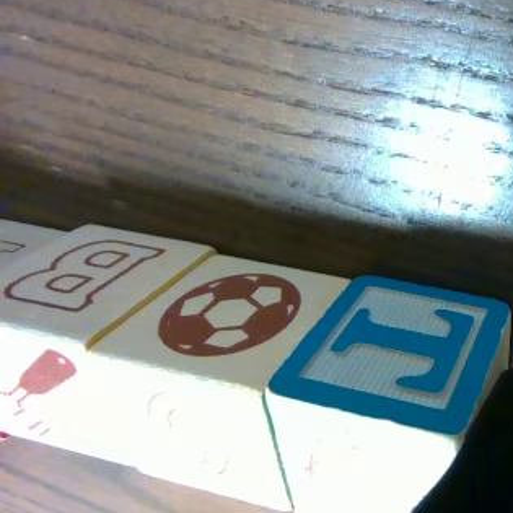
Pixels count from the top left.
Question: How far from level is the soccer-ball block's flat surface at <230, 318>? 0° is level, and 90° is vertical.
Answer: 84 degrees

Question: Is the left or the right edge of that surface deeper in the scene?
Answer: the left edge

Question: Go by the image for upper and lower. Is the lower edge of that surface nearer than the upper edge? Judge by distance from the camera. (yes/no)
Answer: yes

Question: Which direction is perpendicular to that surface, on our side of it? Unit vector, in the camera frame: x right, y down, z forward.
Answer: (-0.23, -0.77, -0.59)

